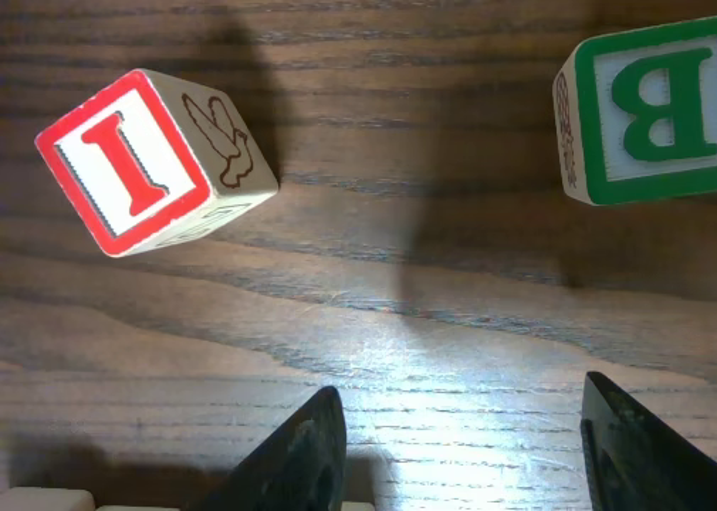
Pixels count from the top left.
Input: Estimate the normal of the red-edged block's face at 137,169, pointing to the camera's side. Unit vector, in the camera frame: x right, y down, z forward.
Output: x=-0.28, y=0.18, z=-0.94
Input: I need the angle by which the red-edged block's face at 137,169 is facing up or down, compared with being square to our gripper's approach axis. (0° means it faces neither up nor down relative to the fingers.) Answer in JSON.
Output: {"direction": "up", "degrees": 15}
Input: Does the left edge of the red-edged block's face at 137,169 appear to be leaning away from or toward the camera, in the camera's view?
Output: away
